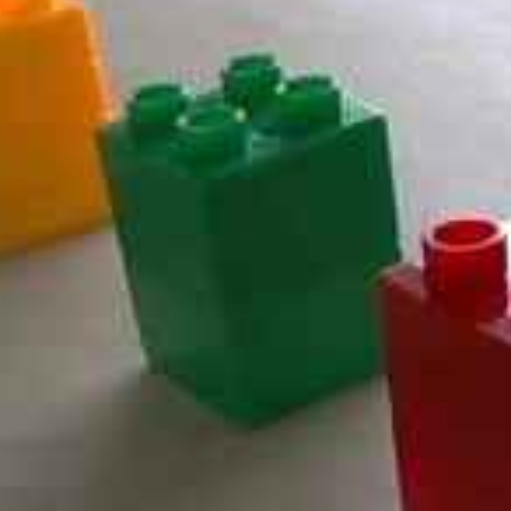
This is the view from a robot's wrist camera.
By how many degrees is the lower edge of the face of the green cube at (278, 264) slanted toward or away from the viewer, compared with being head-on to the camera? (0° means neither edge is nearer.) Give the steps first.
Normal (right, down, forward): x=0.49, y=0.25, z=-0.83
Result: away by 17 deg

